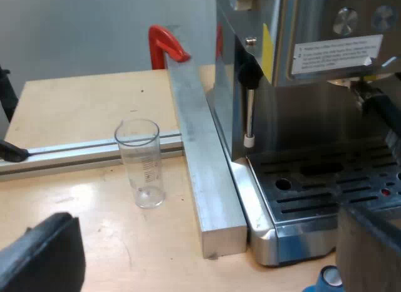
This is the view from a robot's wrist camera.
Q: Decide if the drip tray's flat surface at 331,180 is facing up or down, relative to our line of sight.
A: up
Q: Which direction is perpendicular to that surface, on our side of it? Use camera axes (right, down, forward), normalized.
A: [-0.03, -0.75, -0.66]
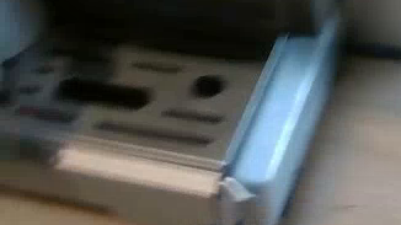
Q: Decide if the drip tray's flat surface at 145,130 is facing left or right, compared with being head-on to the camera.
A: left
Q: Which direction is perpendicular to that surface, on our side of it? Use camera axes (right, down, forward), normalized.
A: [-0.20, -0.63, -0.75]
